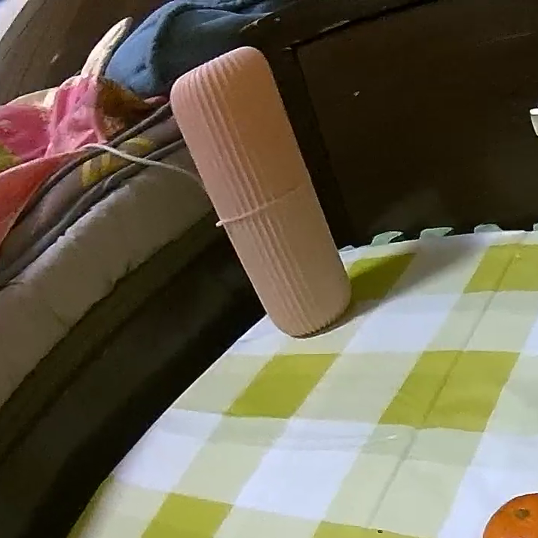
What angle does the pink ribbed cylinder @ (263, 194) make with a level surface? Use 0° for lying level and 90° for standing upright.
89 deg
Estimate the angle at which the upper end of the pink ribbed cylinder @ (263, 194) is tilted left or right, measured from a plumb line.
1 deg right
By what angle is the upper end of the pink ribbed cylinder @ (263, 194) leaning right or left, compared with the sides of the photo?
21 deg left
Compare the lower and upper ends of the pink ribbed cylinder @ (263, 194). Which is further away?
Lower
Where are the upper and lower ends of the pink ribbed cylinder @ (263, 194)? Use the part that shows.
(214, 58) and (321, 331)
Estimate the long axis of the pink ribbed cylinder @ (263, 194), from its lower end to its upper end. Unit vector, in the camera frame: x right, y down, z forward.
x=-0.41, y=-0.86, z=-0.31
